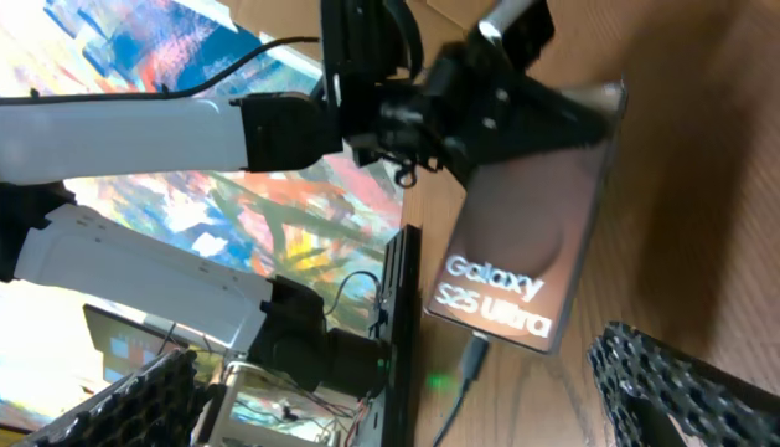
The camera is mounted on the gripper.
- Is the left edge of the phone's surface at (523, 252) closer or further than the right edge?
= Further.
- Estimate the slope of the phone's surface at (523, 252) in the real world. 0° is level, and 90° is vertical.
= 28 deg.
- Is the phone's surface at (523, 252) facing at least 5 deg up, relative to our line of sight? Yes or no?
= Yes.
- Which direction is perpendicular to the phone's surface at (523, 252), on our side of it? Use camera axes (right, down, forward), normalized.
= [-0.59, -0.37, -0.72]
